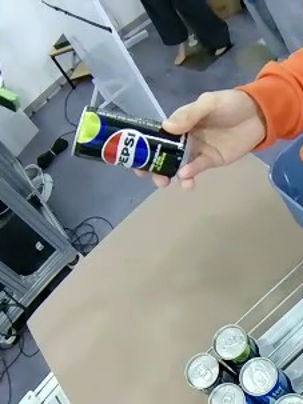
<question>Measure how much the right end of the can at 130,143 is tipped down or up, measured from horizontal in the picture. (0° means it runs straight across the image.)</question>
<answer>17° down</answer>
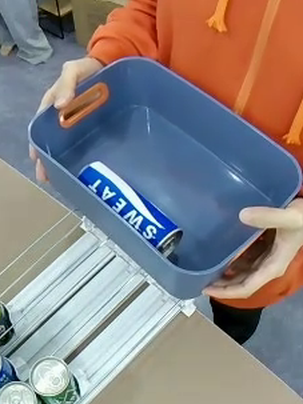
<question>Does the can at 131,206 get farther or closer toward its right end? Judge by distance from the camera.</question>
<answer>Closer</answer>
